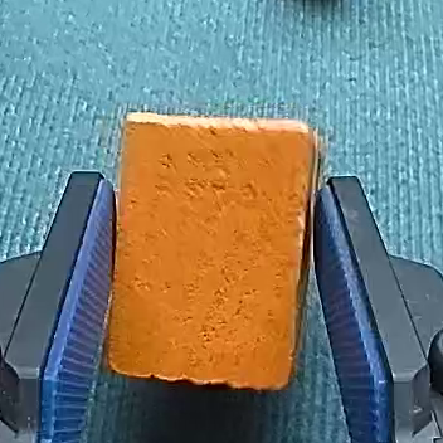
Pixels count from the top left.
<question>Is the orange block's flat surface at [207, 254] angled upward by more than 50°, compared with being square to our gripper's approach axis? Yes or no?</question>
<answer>no</answer>
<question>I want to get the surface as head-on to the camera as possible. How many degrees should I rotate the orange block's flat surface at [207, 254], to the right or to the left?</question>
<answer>turn it right by 8°</answer>
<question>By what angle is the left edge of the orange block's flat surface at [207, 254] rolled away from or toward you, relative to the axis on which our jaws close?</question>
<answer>away by 9°</answer>
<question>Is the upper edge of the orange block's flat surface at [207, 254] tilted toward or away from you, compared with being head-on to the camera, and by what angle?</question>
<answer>toward by 6°</answer>
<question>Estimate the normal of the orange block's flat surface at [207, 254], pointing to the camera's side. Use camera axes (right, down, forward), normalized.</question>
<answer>(-0.12, 0.05, -0.99)</answer>
